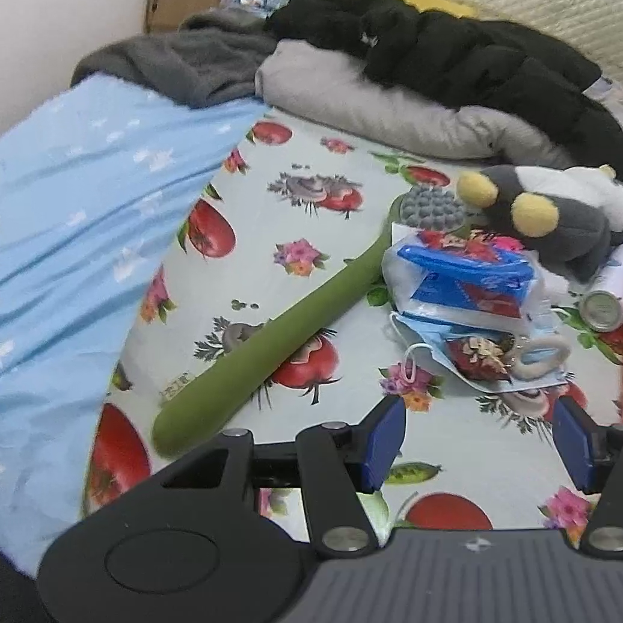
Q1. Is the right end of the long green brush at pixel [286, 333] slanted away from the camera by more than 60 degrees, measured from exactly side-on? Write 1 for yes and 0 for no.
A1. 0

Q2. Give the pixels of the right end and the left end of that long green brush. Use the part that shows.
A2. [424, 219] and [159, 455]

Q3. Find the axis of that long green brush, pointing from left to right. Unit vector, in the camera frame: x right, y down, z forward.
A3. (0.61, -0.51, 0.61)

